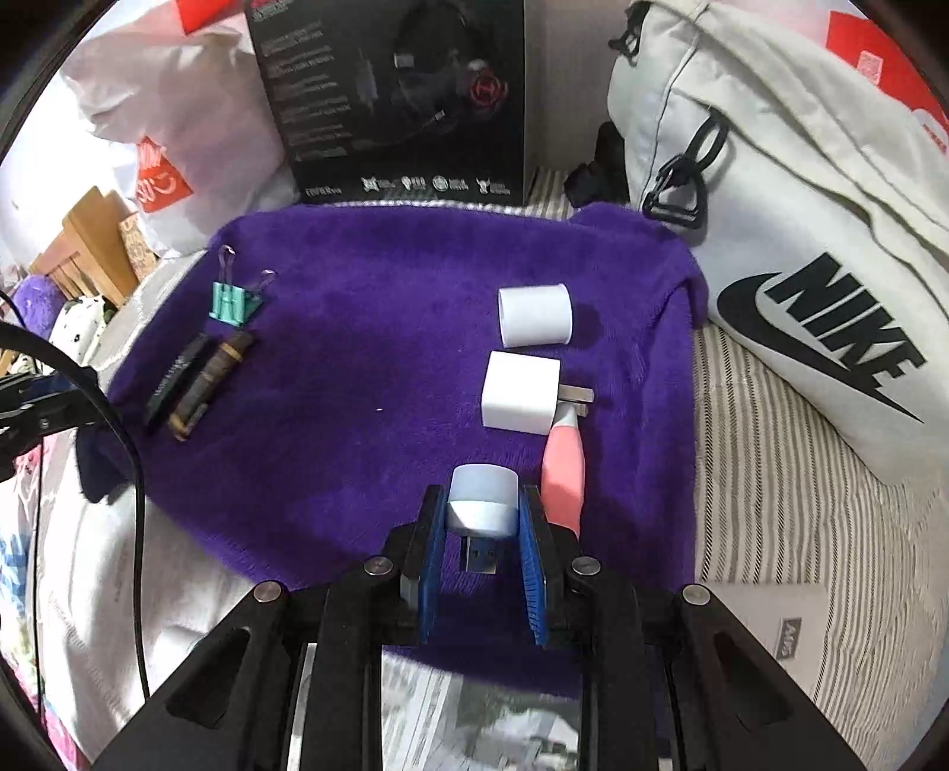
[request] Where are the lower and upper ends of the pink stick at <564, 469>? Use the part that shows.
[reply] <561, 535> and <564, 403>
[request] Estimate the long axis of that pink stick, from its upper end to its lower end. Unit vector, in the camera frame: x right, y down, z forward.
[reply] [-0.11, 0.86, -0.49]
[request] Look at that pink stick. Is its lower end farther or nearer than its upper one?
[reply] nearer
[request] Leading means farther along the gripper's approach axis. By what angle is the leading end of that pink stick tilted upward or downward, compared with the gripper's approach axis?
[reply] upward by 48 degrees
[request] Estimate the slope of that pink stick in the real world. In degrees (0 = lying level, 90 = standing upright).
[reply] 2 degrees
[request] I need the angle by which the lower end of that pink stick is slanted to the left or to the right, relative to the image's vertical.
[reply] to the left by 2 degrees
